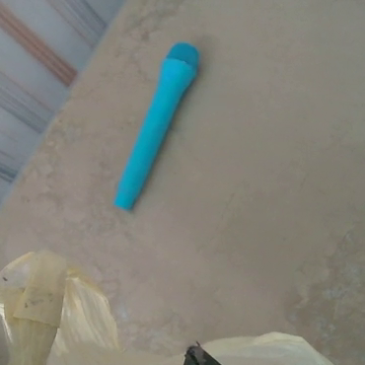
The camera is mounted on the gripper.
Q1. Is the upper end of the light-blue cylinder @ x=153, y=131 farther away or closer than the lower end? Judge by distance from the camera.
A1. Farther away.

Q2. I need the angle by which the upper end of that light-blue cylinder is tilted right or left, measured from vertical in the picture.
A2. Right by 23°.

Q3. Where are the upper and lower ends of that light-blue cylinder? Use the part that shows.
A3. x=189, y=44 and x=121, y=207

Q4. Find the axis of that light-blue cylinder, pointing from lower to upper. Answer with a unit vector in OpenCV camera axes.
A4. x=0.37, y=-0.92, z=0.14

